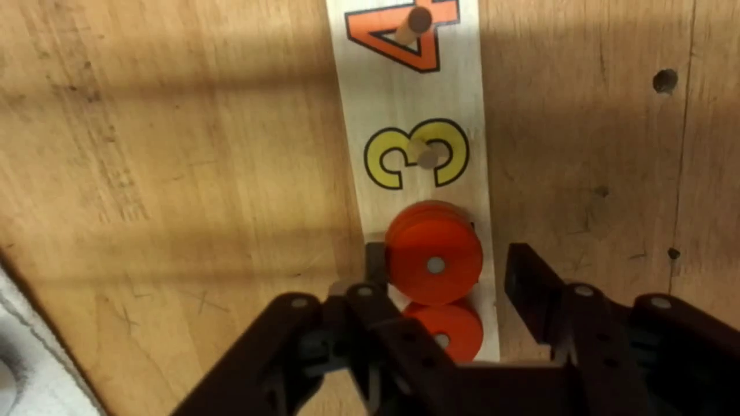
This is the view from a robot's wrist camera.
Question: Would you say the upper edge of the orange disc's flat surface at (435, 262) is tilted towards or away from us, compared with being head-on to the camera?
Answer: Towards.

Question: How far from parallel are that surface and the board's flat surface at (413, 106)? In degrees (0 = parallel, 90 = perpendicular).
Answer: 6 deg.

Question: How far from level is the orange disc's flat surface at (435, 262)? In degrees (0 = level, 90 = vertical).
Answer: 7 deg.

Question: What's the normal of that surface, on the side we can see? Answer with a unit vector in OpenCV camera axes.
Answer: (-0.02, 0.19, -0.98)

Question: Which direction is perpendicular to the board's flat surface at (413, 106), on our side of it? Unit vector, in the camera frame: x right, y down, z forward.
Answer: (-0.02, 0.30, -0.95)

